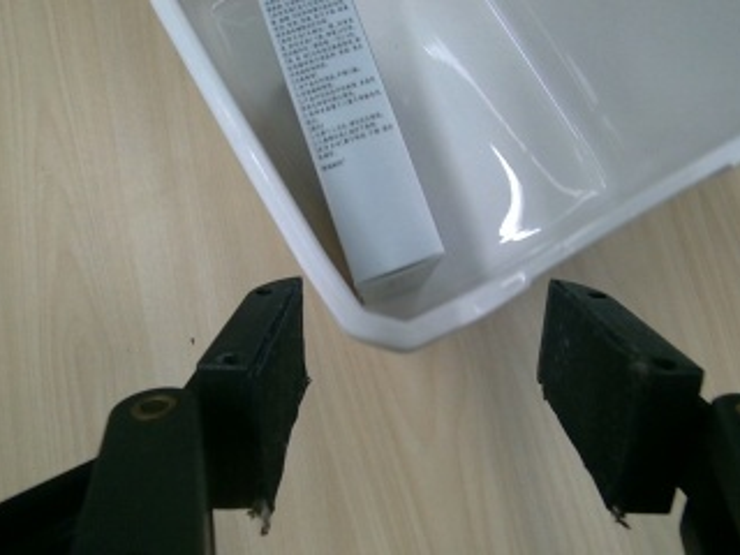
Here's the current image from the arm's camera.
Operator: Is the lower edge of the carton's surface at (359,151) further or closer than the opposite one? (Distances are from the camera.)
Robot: closer
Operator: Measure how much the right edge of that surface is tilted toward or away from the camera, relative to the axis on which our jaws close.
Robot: 0°
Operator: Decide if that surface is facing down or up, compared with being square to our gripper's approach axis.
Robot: up
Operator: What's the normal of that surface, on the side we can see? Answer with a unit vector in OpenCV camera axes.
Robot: [0.00, -0.15, -0.99]
